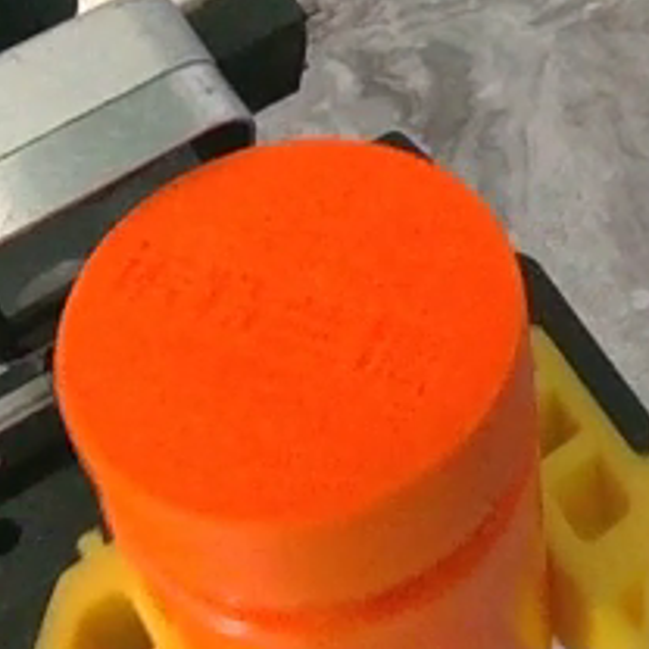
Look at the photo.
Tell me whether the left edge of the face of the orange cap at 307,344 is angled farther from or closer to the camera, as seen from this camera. farther
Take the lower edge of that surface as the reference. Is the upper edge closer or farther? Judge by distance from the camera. farther
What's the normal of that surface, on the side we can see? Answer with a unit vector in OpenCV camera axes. [-0.13, -0.52, -0.85]
